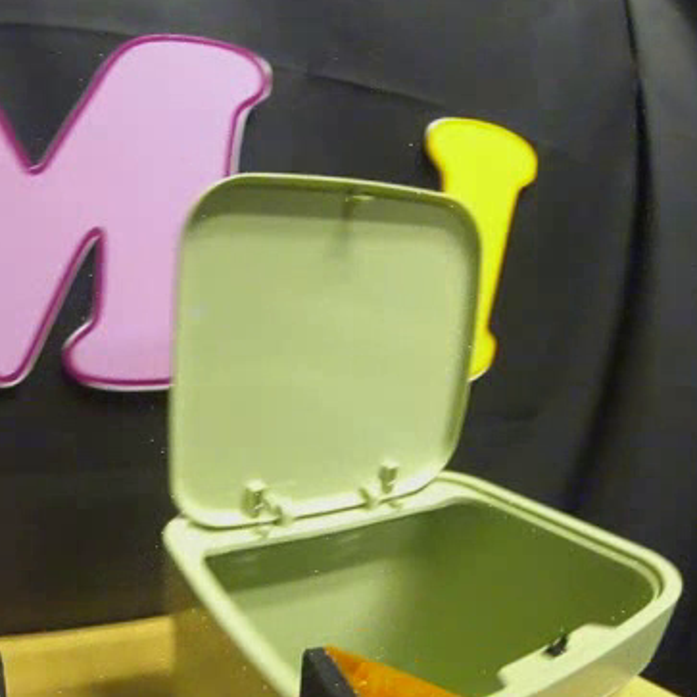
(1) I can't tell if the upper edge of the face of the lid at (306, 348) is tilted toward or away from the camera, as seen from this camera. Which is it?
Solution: Toward.
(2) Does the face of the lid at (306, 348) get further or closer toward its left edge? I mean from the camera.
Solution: Closer.
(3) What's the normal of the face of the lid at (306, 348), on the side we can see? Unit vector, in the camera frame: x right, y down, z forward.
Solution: x=0.55, y=0.16, z=-0.82
